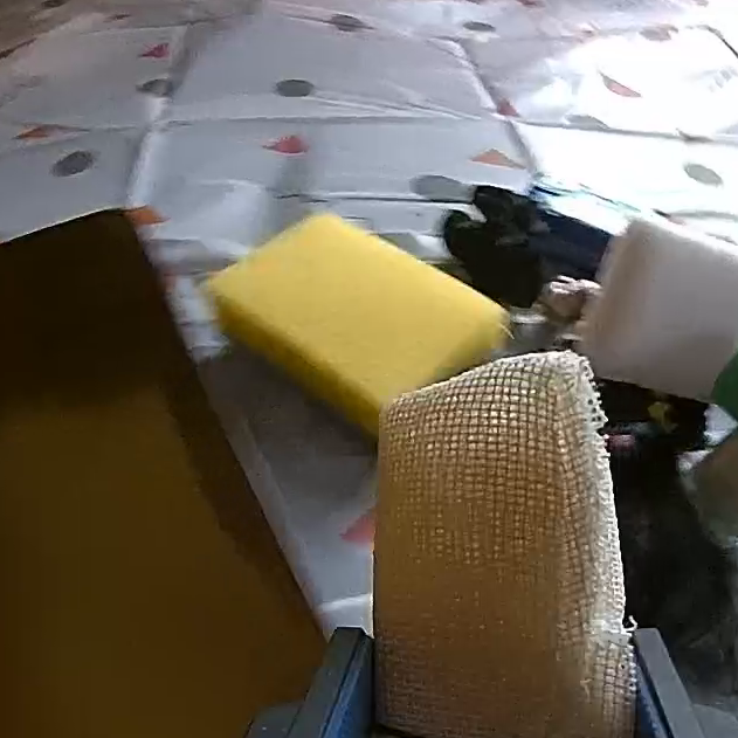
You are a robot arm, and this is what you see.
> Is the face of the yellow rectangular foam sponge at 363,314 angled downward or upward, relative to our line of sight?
Upward
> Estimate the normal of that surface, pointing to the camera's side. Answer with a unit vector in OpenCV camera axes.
(0.10, -0.69, -0.72)
